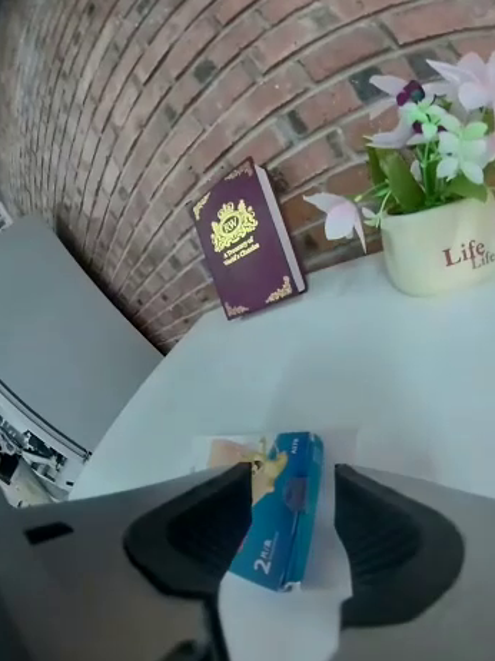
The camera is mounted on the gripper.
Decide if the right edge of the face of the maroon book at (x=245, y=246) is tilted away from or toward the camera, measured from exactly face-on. toward
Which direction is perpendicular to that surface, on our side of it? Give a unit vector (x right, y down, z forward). [-0.62, 0.29, -0.73]
